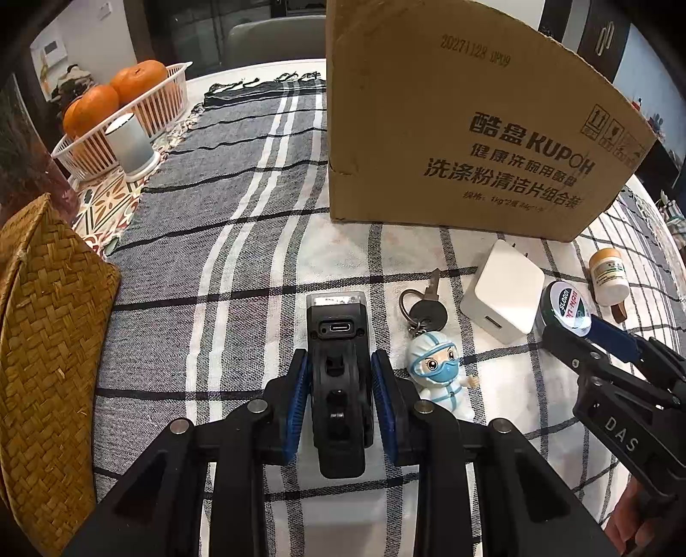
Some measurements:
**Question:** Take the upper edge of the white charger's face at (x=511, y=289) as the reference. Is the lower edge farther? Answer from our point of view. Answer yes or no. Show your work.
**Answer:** Normal (right, down, forward): x=0.02, y=-0.48, z=-0.88
Result: No.

